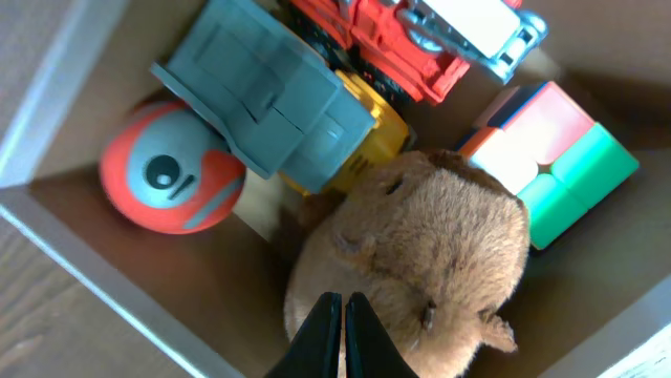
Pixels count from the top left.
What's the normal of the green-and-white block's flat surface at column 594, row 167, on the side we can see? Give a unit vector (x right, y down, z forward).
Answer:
(-0.08, 0.16, -0.98)
